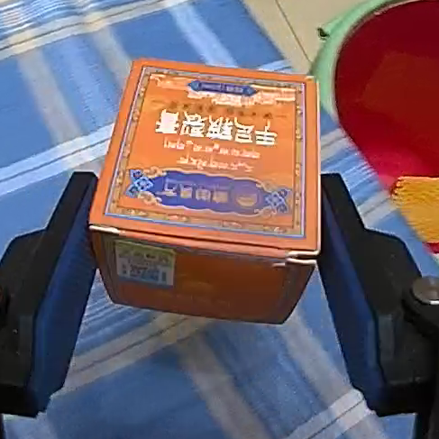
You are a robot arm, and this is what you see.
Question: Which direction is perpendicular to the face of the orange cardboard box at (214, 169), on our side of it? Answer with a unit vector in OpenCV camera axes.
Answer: [0.05, -0.41, -0.91]

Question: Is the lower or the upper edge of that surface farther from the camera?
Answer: the upper edge

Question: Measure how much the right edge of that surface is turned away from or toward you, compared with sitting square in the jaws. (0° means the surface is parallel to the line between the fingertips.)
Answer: away from me by 2°

